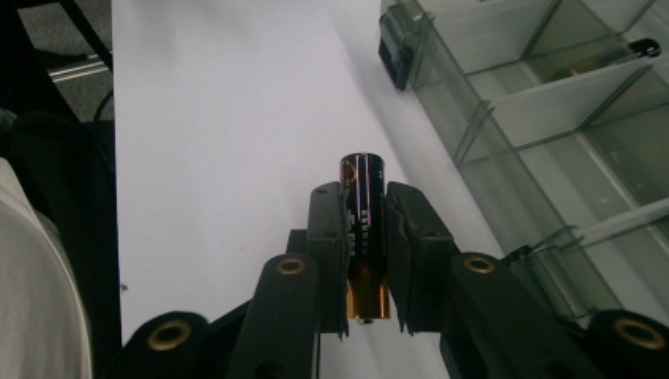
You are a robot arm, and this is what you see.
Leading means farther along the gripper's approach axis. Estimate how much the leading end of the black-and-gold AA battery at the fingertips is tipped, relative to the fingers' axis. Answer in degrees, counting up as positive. 51
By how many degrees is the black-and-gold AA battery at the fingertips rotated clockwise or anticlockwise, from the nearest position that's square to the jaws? 2 deg anticlockwise.
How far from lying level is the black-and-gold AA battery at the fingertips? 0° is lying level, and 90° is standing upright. 6 deg.
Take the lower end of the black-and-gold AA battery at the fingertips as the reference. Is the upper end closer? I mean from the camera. No.
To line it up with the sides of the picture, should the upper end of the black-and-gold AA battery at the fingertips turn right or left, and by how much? Turn it 3 deg right.
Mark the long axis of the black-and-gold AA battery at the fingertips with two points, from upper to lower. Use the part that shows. [361, 153] and [371, 322]
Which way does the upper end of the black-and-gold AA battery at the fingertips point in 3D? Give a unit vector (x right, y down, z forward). x=-0.02, y=-0.94, z=0.35
